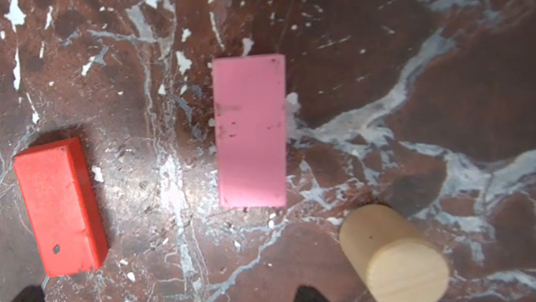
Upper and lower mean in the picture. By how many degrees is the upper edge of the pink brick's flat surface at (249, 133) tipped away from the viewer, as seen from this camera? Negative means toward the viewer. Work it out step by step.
Normal (right, down, forward): [0.14, 0.31, -0.94]
Result: -15
